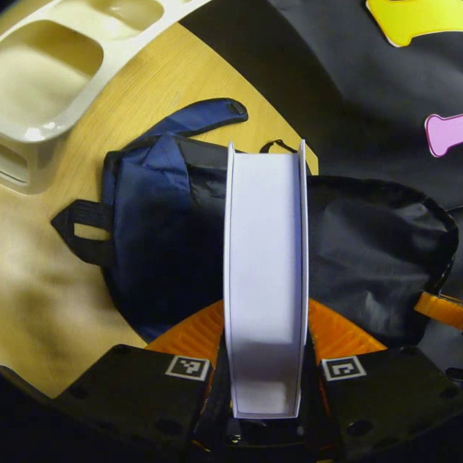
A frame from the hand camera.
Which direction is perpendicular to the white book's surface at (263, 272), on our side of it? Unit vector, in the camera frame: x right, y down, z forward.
[-0.12, -0.09, -0.99]

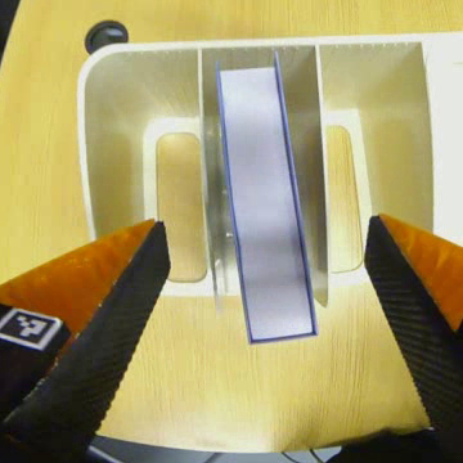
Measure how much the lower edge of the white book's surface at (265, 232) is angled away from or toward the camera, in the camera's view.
6° away

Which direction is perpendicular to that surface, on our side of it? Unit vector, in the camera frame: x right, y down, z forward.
[0.01, 0.10, -0.99]

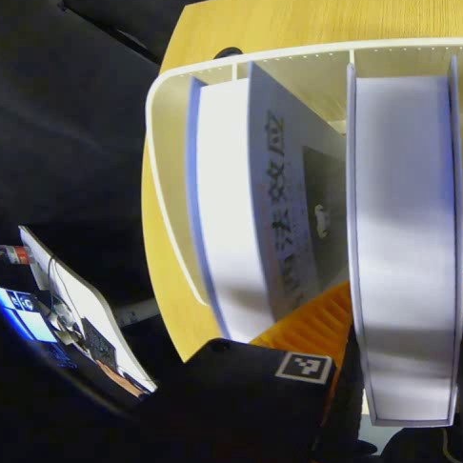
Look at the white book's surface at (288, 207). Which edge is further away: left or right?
Right

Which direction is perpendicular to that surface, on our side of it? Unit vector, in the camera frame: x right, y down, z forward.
[0.80, 0.01, -0.60]

